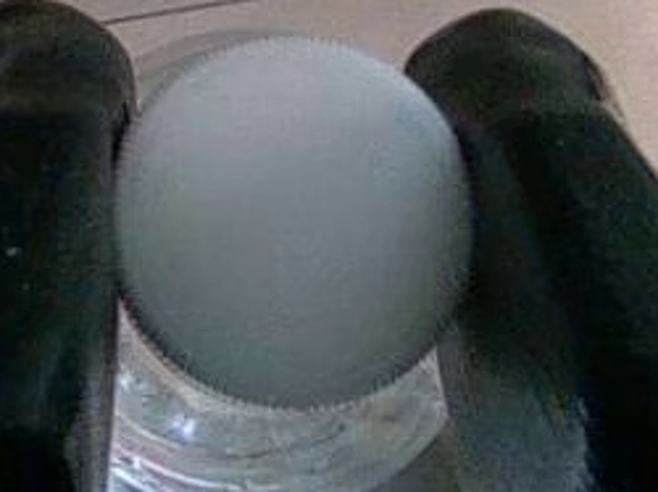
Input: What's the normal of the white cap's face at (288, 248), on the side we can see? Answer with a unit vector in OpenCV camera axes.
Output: (0.08, -0.02, -1.00)
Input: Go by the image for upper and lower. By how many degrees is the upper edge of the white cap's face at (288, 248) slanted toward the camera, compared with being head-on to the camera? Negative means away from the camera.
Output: -1
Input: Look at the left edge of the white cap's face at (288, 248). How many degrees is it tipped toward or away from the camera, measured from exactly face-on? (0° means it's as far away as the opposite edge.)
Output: 3° toward.
